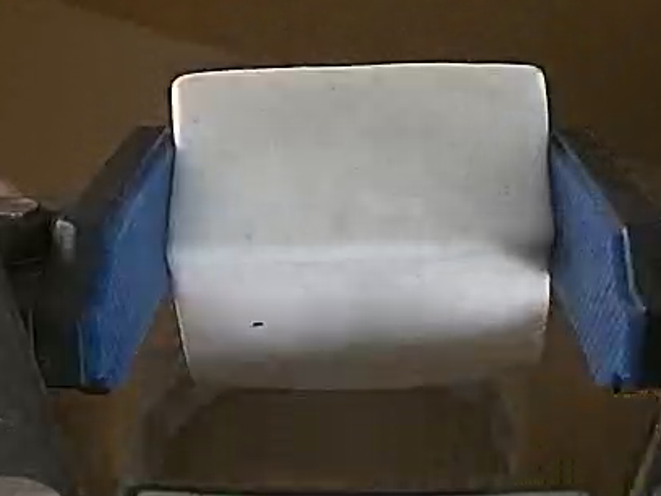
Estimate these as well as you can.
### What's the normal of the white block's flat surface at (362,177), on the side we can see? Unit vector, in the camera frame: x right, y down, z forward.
x=-0.08, y=-0.24, z=-0.97

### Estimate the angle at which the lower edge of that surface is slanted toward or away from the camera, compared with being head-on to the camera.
Toward by 17°

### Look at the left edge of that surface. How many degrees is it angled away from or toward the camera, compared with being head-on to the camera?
Away by 3°

